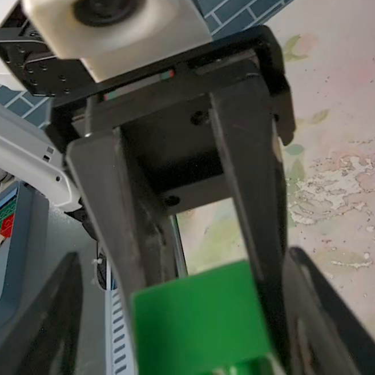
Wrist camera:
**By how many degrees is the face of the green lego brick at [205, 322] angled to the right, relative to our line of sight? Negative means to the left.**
-7

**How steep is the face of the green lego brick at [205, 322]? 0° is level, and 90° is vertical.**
27 deg

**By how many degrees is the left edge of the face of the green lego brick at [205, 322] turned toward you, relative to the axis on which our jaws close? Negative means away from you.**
-11

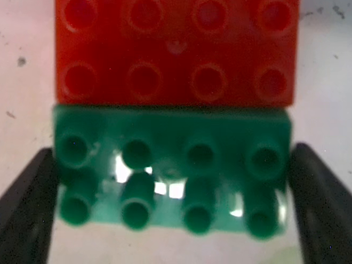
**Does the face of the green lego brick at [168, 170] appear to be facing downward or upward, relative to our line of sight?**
Down

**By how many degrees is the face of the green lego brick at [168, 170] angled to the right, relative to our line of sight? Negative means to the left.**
-1

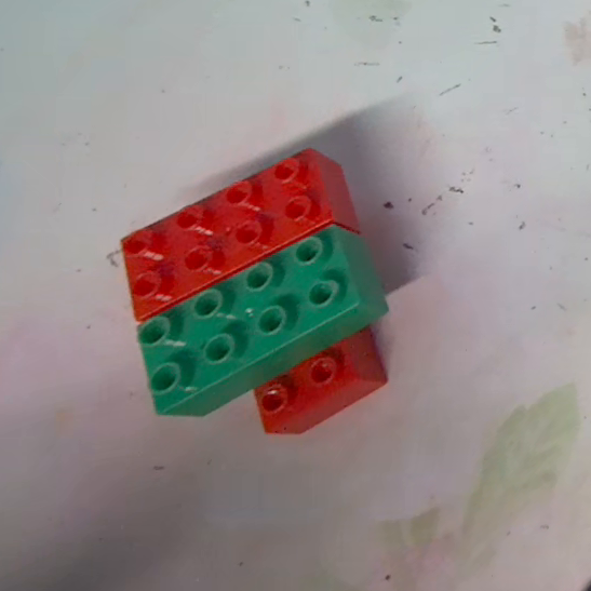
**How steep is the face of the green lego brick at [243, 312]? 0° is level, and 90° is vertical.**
4 deg

